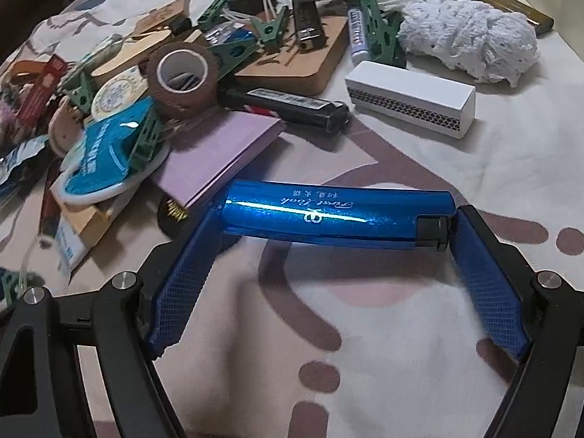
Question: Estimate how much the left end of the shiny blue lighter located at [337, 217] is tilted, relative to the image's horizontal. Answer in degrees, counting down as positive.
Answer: -5

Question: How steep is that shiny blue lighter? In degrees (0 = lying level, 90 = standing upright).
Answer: 10 degrees

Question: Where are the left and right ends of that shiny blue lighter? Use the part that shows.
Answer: [220, 202] and [454, 223]

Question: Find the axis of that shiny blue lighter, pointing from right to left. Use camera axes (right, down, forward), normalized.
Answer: (-0.96, -0.11, 0.24)

